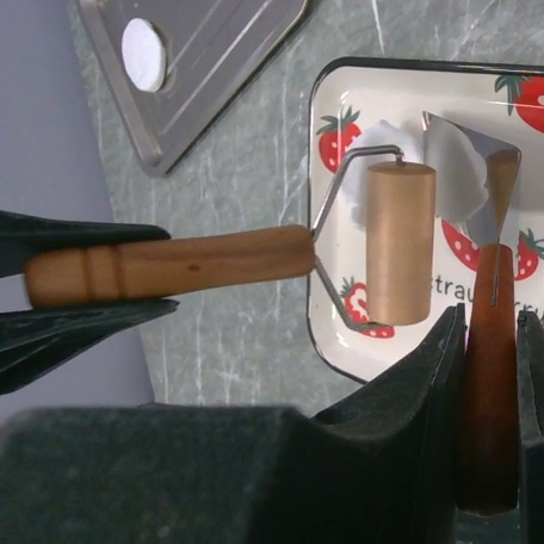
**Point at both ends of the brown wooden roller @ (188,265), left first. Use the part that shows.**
(26,284) and (313,249)

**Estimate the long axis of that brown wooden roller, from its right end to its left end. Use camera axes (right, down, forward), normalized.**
x=-0.97, y=0.14, z=-0.18

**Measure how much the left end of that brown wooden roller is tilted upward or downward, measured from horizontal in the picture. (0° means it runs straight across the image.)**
7 degrees down.

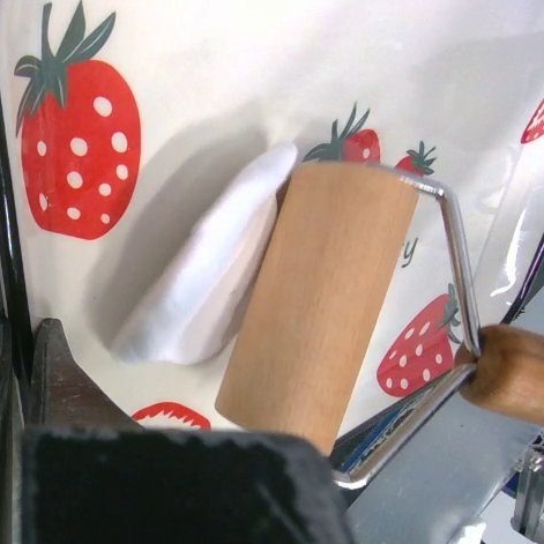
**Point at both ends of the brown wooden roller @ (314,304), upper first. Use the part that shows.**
(359,164) and (270,438)

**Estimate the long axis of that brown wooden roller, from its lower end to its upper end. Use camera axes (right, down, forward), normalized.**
x=0.28, y=-0.96, z=0.06

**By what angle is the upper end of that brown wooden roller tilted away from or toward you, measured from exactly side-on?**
1 degree away.

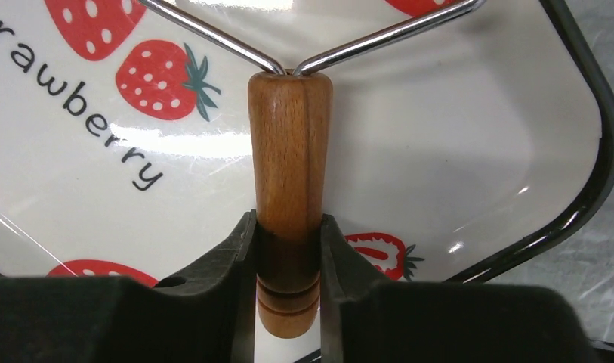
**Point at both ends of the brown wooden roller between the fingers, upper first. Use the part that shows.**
(288,72) and (289,337)

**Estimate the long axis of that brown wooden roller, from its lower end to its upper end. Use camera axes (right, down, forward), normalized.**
x=0.02, y=-0.92, z=-0.40

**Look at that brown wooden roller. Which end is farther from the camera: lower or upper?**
Lower.

